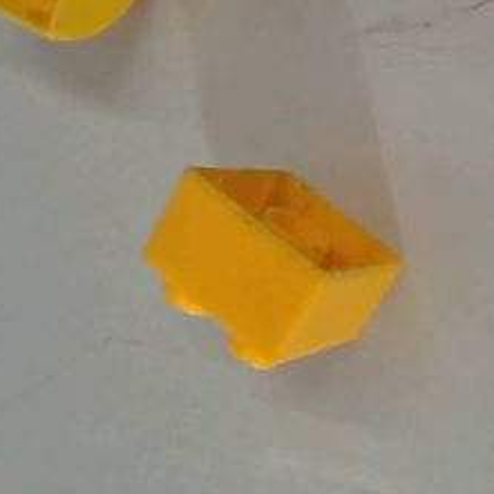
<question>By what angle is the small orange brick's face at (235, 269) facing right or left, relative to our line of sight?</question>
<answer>Left by 34°</answer>
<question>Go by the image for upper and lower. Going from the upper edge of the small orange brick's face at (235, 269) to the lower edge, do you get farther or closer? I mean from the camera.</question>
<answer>Farther</answer>
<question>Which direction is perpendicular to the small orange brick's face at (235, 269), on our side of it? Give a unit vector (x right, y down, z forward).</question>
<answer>[-0.55, 0.11, -0.83]</answer>
